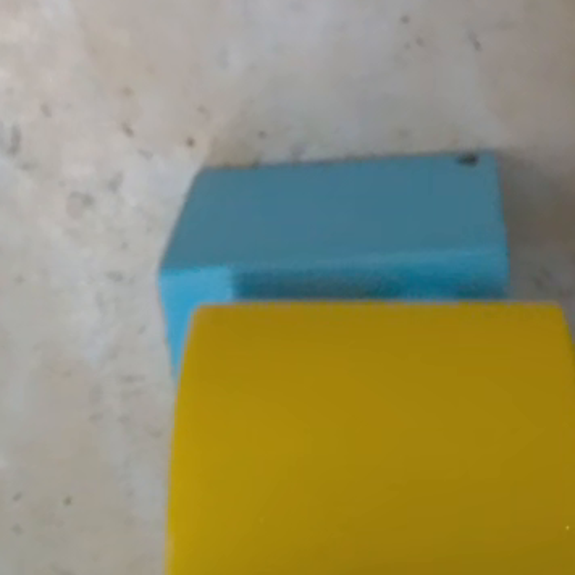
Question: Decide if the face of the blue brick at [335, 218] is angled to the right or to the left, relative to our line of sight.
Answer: To the left

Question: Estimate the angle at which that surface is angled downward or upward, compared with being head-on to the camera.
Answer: 60° upward

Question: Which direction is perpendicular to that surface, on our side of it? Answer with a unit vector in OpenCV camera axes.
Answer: x=-0.11, y=-0.83, z=-0.55

